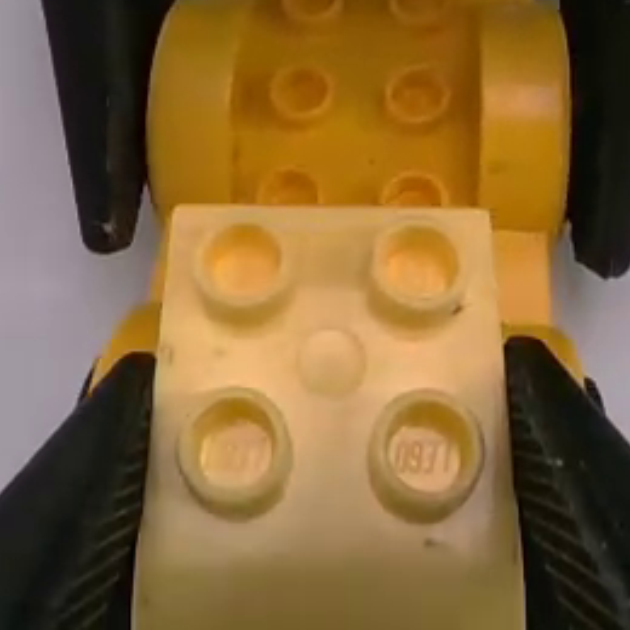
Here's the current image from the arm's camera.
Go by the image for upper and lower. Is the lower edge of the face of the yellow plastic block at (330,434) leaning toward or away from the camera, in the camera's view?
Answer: toward the camera
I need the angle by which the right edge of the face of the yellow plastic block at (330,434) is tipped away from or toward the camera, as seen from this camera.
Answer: 0°
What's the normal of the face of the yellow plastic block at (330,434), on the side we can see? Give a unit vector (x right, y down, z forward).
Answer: x=-0.01, y=-0.31, z=-0.95
